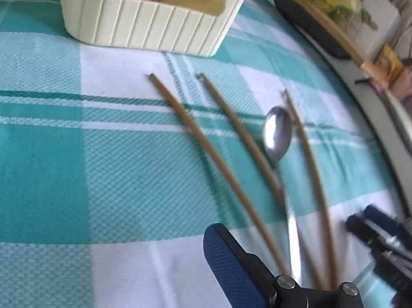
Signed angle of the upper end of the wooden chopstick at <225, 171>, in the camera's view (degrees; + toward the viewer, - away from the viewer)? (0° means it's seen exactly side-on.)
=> -8
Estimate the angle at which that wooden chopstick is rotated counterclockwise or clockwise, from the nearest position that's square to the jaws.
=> Counterclockwise by 35 deg.
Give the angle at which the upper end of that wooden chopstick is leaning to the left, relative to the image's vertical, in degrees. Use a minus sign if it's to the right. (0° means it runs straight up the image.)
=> 34
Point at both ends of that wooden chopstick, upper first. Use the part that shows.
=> <150, 74> and <287, 275>
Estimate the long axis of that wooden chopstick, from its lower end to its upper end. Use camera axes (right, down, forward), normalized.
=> x=-0.58, y=-0.79, z=0.20
